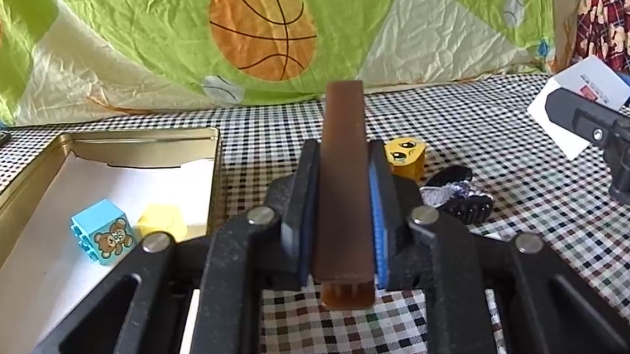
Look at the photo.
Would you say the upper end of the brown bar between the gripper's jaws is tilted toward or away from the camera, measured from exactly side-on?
Away.

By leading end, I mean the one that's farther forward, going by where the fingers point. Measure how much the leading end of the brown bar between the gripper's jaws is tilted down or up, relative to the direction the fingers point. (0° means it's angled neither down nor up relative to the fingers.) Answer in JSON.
{"direction": "up", "degrees": 18}

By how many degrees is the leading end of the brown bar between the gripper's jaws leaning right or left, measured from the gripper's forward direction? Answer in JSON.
{"direction": "right", "degrees": 1}

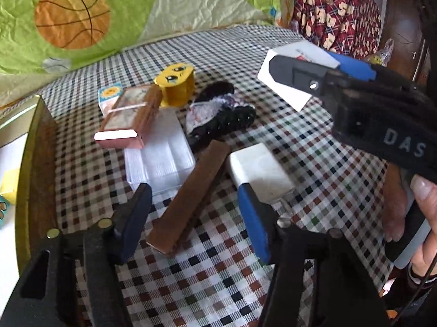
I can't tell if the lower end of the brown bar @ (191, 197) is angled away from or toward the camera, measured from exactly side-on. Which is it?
Toward.

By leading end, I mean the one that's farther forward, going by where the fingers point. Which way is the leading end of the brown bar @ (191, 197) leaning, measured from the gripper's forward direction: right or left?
Right.

